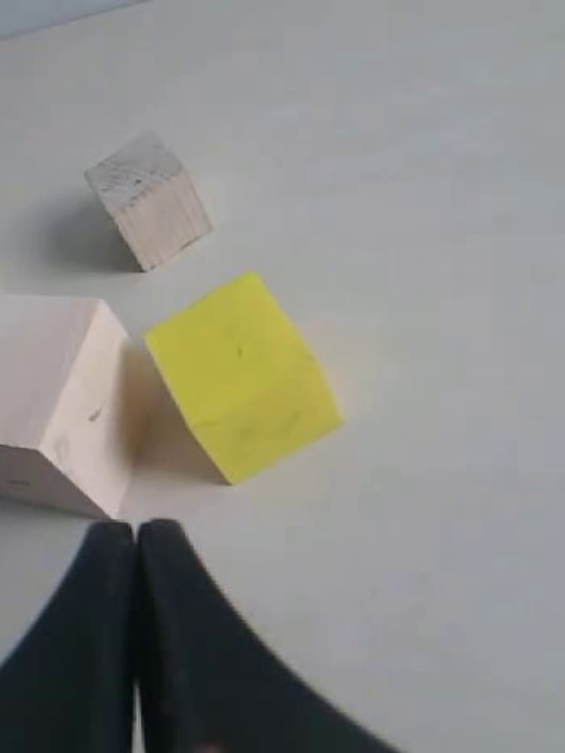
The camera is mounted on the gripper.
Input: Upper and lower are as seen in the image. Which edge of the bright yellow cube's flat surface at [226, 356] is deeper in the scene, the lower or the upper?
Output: Upper
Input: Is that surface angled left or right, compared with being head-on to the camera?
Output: Left
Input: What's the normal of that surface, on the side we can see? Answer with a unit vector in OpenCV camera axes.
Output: x=-0.24, y=-0.50, z=-0.83
